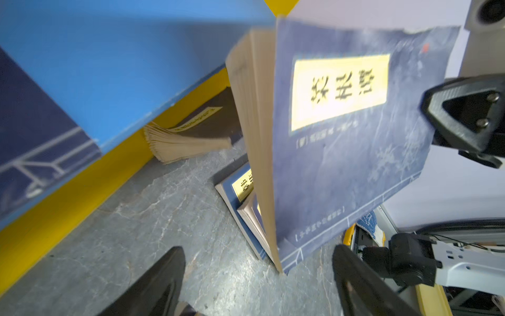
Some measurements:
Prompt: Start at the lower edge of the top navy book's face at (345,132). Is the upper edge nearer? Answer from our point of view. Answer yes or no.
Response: Yes

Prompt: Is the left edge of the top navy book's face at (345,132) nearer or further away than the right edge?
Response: Nearer

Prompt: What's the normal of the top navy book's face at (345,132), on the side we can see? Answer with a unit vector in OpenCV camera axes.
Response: [0.50, 0.27, -0.83]

